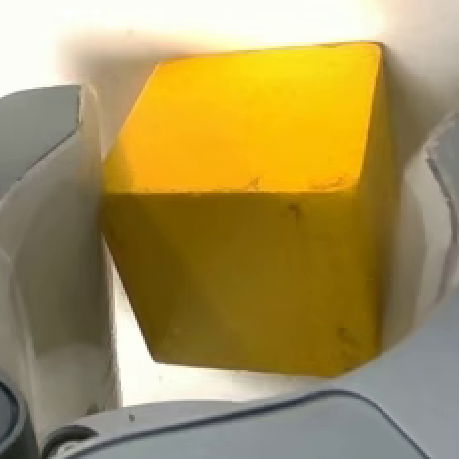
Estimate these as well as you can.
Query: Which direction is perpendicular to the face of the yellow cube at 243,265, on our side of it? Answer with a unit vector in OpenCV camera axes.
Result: [-0.20, 0.60, -0.77]
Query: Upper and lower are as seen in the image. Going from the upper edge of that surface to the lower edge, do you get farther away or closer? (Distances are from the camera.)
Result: farther away
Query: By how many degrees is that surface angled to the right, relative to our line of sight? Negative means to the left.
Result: -14
